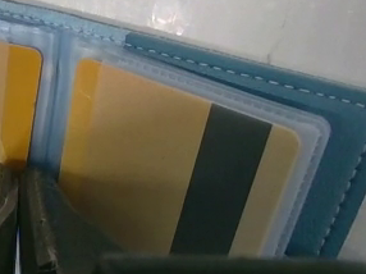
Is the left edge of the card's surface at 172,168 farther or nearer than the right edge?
farther
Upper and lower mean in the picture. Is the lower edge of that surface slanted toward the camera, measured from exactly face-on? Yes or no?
no
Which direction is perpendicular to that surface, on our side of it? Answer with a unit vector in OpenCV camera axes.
(-0.27, 0.31, -0.91)
